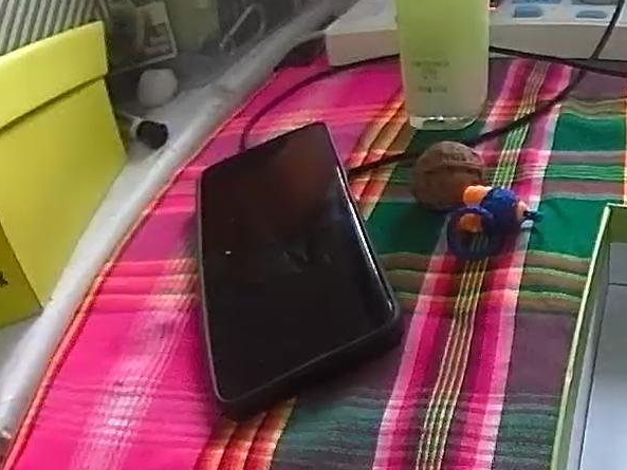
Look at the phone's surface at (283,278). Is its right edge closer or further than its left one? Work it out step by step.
Normal (right, down, forward): (-0.29, -0.75, -0.59)
Result: Closer
